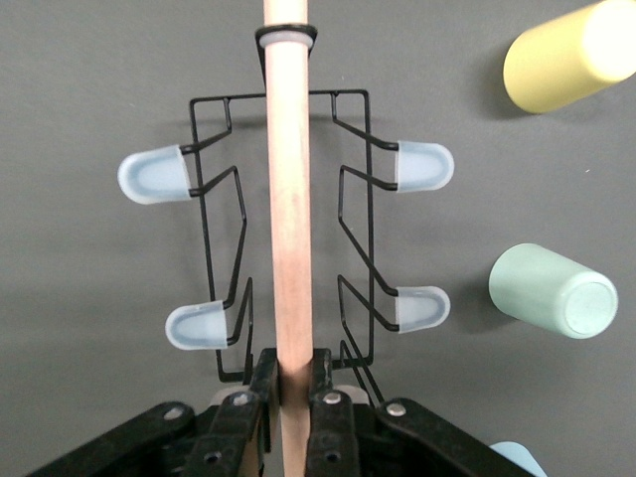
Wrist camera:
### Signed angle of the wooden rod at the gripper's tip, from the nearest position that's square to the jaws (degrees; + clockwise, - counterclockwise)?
0

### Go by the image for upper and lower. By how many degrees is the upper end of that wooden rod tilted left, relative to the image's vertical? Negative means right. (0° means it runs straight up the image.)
2

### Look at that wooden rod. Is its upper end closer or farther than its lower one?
Closer.

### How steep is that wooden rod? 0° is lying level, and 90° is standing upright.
2 degrees.

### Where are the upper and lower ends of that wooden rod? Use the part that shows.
(285, 42) and (298, 476)

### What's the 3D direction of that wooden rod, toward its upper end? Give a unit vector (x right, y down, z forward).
[-0.02, -0.98, -0.18]

